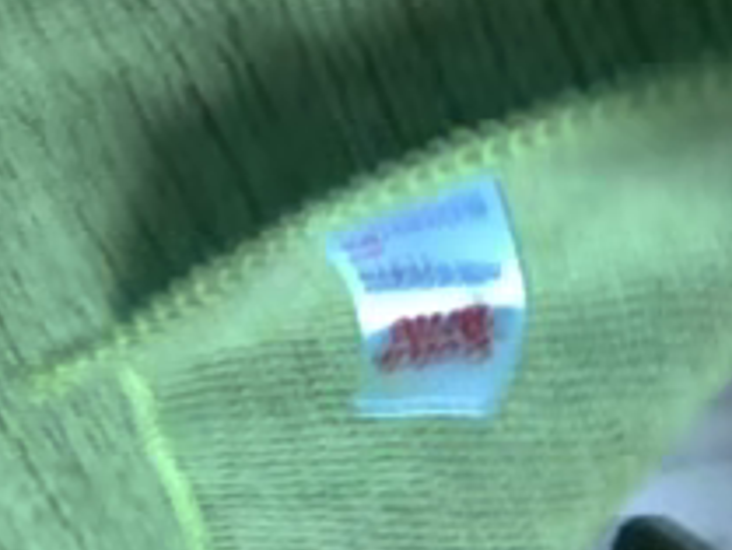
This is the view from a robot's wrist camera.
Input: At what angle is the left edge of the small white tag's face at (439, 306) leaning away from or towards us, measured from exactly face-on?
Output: away from us by 8°
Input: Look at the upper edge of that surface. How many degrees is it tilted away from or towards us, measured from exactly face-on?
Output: towards us by 30°
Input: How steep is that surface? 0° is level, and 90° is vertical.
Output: 4°
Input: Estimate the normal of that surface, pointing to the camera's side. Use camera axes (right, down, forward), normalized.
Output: [-0.18, 0.47, -0.86]
